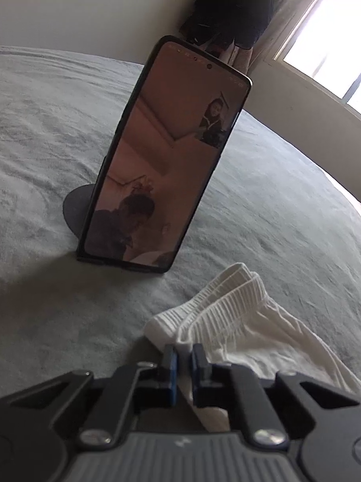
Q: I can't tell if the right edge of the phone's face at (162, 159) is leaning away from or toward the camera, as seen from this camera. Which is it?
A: Away
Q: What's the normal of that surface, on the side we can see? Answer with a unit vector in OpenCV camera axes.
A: [0.38, 0.42, -0.82]
